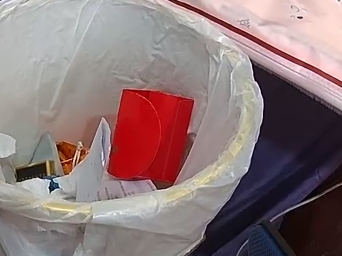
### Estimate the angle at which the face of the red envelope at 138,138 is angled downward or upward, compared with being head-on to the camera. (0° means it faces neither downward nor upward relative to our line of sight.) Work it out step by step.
Normal (right, down, forward): x=-0.21, y=0.14, z=-0.97
Result: 10 degrees down

